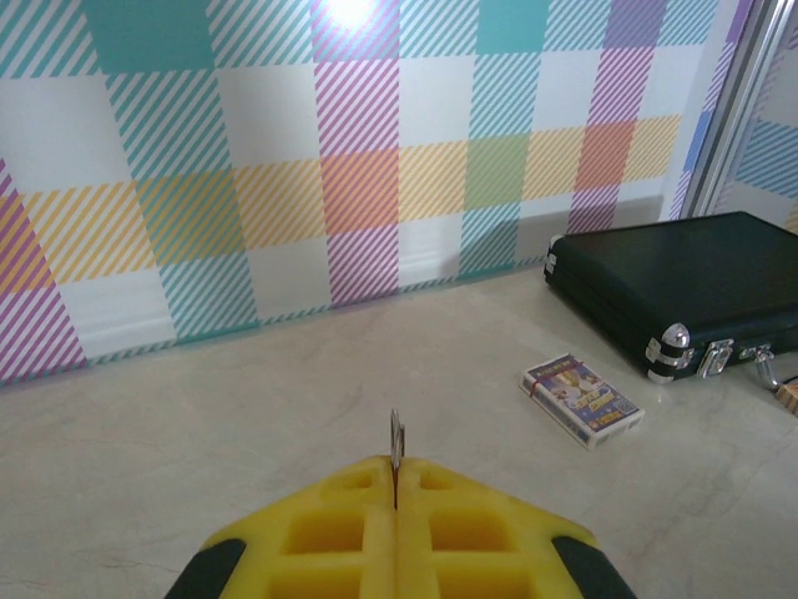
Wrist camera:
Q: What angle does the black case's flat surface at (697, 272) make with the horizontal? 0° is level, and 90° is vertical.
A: 1 degree.
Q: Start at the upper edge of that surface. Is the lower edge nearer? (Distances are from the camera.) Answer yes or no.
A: Yes.
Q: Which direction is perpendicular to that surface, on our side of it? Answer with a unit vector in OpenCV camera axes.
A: x=0.03, y=-0.83, z=-0.55
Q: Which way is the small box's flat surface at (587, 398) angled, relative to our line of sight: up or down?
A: Up.
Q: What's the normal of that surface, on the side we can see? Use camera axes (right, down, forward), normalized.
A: x=0.01, y=-0.83, z=-0.56
